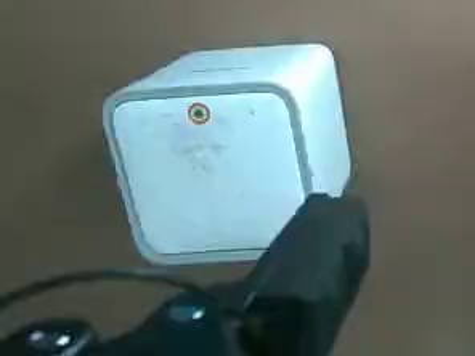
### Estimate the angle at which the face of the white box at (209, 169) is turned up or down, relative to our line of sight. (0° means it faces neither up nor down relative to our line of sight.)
down by 31°

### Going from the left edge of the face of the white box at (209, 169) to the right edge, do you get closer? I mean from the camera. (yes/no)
yes

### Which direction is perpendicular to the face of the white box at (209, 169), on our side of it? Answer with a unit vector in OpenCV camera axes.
(-0.38, 0.48, -0.79)

